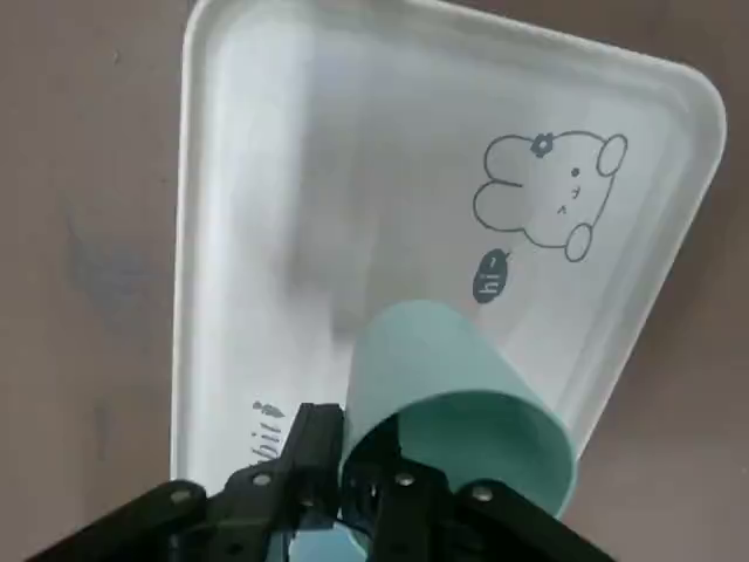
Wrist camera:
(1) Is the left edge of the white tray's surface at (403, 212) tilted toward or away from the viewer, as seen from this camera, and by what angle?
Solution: 9° toward
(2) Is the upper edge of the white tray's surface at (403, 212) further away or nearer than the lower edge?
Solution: nearer
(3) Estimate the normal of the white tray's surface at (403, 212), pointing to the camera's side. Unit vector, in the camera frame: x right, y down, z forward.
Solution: [0.09, 0.39, -0.92]
